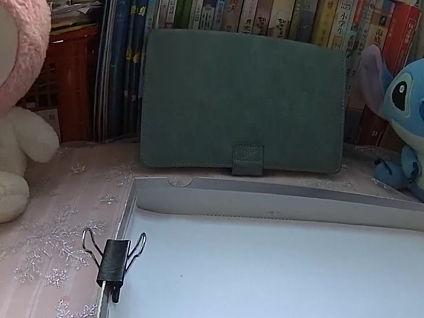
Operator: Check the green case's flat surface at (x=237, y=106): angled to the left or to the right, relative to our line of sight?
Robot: Right.
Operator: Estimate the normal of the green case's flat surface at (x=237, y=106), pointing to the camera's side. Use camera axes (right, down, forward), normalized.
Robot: [0.14, -0.02, -0.99]
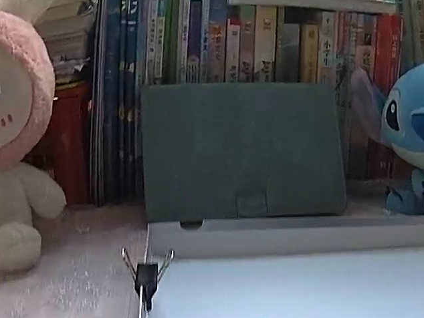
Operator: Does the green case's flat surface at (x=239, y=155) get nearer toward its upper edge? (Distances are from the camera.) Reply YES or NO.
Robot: NO
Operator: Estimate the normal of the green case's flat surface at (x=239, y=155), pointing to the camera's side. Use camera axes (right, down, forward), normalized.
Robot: [0.13, -0.23, -0.96]
